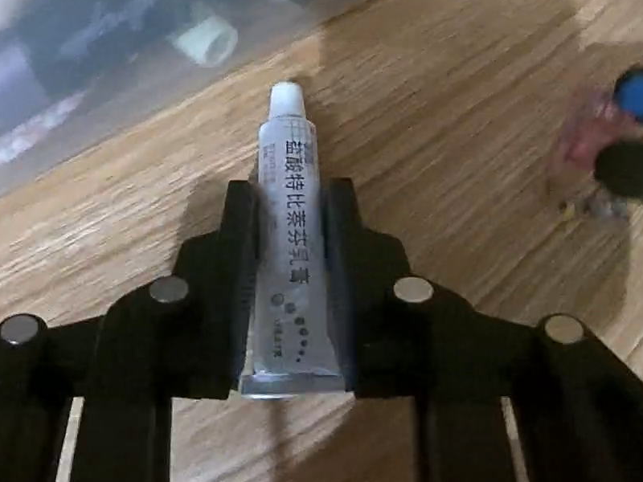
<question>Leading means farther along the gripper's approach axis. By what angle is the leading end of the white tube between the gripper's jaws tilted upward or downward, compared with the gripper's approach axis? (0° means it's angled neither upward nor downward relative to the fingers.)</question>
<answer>29 deg up</answer>
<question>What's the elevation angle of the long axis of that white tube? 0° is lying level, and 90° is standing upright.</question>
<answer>12 deg</answer>
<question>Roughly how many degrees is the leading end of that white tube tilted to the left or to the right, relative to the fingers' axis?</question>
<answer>1 deg left</answer>
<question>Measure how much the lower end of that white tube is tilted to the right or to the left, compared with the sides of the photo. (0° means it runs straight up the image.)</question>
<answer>1 deg right</answer>
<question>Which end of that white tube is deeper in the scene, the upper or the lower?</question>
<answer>Upper</answer>
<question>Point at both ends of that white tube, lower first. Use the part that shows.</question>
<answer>(295, 396) and (287, 82)</answer>
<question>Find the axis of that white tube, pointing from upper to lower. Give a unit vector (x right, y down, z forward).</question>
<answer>(0.06, 0.90, -0.44)</answer>
